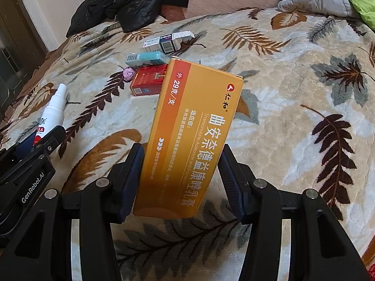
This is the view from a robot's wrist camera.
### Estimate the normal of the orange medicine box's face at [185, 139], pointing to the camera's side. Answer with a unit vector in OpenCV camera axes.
x=0.18, y=0.31, z=-0.93

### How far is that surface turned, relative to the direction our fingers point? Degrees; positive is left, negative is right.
-8

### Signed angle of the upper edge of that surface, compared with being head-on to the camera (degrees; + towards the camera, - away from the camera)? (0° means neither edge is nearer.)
18

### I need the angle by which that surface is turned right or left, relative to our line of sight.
10° right.

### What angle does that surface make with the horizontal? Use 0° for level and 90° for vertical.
58°.

